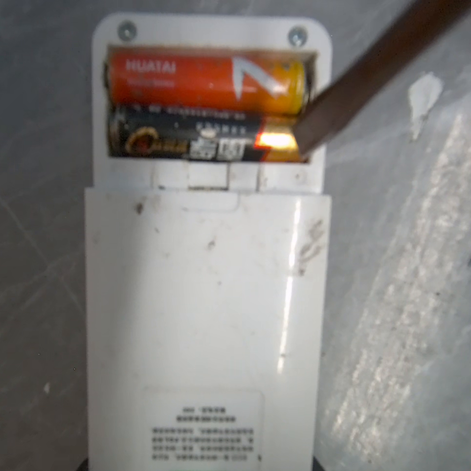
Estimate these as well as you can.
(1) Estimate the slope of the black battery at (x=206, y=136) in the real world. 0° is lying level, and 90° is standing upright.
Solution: 8°
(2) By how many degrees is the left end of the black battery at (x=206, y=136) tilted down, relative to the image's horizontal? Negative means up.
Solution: -3
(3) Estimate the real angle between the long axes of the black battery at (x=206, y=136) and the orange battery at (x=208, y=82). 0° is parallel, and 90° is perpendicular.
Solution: 1°
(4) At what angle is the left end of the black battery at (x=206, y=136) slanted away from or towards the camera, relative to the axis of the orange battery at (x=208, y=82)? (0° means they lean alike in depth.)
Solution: 0°
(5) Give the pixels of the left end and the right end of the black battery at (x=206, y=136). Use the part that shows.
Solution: (x=108, y=130) and (x=304, y=141)
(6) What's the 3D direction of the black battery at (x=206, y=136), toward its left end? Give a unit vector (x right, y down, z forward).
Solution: (-0.99, -0.06, -0.11)
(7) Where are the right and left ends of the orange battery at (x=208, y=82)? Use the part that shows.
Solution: (x=309, y=89) and (x=106, y=74)
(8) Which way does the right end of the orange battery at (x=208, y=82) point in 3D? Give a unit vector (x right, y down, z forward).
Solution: (0.99, 0.07, 0.12)
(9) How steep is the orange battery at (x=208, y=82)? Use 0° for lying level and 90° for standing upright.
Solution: 8°
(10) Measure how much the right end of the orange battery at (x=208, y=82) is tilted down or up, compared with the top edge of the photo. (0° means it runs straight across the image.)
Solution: 4° down
